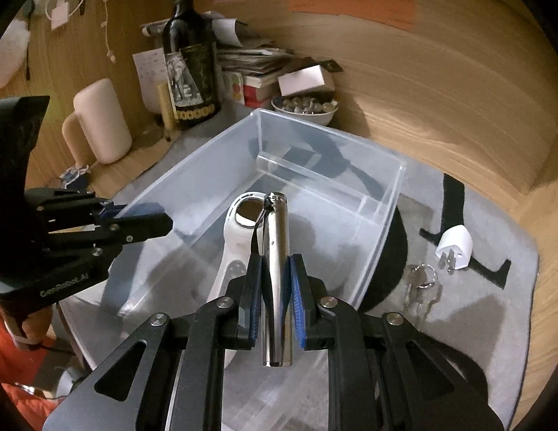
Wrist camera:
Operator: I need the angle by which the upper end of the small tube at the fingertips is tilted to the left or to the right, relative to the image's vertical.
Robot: 0°
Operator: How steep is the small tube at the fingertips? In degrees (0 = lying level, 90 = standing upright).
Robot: 9°
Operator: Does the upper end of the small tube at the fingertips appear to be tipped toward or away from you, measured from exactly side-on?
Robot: away from me
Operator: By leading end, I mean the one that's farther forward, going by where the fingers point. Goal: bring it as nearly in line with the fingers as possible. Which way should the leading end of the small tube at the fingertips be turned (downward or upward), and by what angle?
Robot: turn it 44° downward
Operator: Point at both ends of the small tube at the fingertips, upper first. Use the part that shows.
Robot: (276, 192) and (277, 366)
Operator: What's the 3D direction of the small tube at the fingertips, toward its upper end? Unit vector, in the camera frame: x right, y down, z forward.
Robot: x=-0.01, y=-0.87, z=0.49
